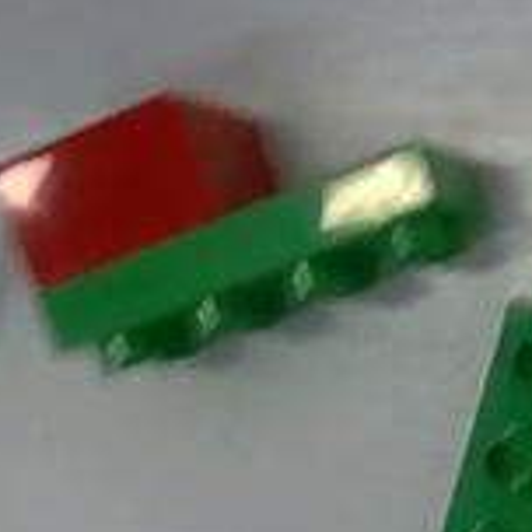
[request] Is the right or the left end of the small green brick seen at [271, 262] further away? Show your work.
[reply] Ends: right [481, 177]; left [59, 349]
Axis, left to right (right, down, forward): (0.86, -0.36, -0.37)
Result: Left
